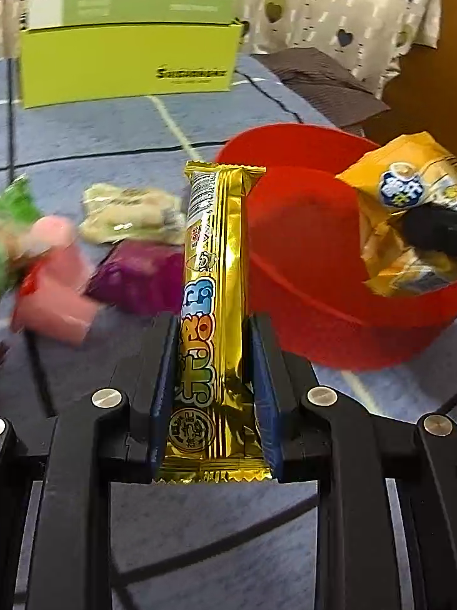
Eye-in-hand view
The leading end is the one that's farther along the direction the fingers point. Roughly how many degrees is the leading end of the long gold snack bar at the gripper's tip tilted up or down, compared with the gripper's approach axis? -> Up by 40 degrees
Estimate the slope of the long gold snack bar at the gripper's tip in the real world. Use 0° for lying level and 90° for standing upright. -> 12 degrees
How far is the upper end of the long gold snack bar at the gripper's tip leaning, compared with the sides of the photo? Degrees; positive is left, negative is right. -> -1
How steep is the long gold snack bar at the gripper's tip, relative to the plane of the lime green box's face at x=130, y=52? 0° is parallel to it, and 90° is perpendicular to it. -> 64 degrees
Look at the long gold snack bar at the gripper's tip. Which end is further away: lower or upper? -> Upper
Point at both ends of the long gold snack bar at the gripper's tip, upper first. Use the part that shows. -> x=215, y=161 and x=211, y=483
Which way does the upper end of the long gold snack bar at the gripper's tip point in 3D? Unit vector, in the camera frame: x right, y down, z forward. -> x=-0.01, y=-0.92, z=0.39
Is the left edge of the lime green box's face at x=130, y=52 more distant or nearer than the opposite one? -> Nearer
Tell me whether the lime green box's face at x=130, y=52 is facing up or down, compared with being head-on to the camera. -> Down
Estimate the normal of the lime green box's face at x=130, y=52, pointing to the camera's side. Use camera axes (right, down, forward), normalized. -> x=0.43, y=0.77, z=-0.47
